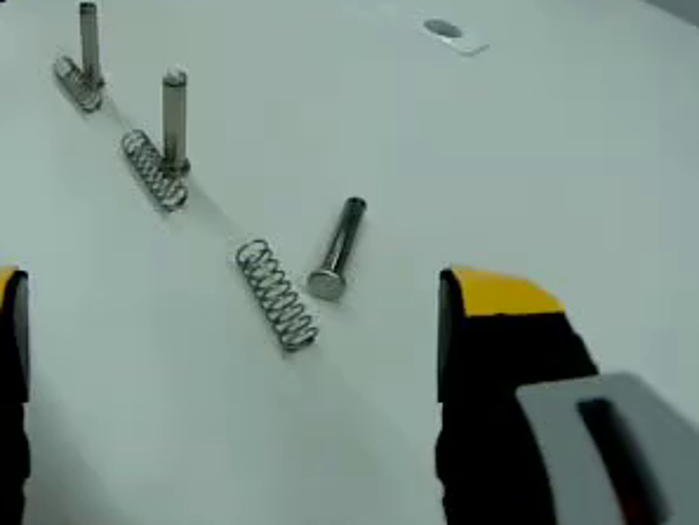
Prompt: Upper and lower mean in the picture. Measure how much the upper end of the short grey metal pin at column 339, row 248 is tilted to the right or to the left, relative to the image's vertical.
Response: right by 20 deg

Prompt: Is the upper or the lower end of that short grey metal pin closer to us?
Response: lower

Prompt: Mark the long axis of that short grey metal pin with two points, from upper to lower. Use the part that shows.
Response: column 357, row 197 and column 320, row 298

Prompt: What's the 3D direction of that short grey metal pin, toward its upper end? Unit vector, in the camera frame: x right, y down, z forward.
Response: x=0.22, y=-0.71, z=0.67

